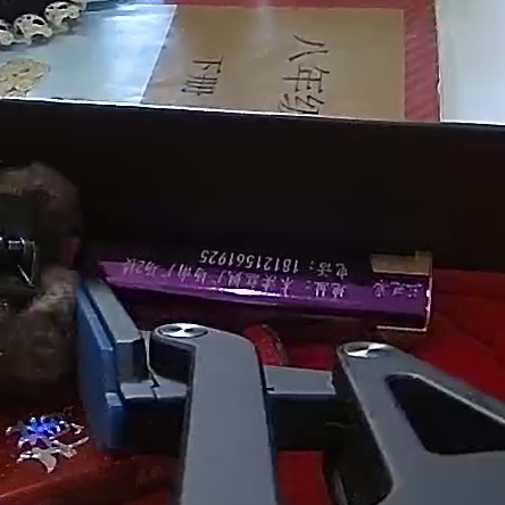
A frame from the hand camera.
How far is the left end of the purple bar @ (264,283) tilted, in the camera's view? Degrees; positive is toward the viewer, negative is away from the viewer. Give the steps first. Ends: left (96,262); right (431,298)
Axis, right to left (right, down, forward): (-0.98, -0.11, 0.15)
Result: -8
